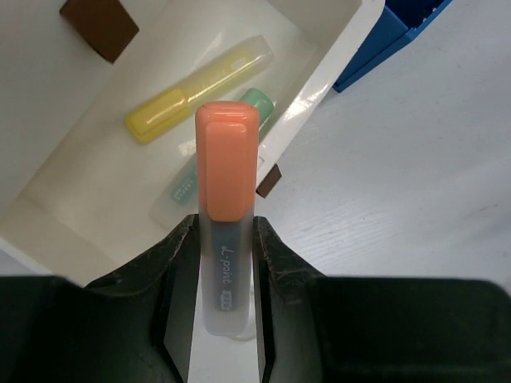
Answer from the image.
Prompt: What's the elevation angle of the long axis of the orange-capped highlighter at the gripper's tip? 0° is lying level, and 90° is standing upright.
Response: 28°.

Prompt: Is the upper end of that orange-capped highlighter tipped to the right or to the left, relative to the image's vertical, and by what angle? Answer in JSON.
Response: {"direction": "right", "degrees": 1}

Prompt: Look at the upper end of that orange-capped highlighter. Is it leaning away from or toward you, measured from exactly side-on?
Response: Toward.

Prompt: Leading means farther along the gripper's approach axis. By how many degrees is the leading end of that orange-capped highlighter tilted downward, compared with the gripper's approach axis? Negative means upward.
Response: -67

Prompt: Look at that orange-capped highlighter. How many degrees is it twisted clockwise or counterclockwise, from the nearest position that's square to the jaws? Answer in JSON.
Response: {"direction": "CW", "degrees": 2}

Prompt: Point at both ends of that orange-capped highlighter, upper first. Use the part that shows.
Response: column 228, row 101 and column 224, row 336

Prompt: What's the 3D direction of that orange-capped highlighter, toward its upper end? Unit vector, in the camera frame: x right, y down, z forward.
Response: [0.05, -0.88, -0.47]

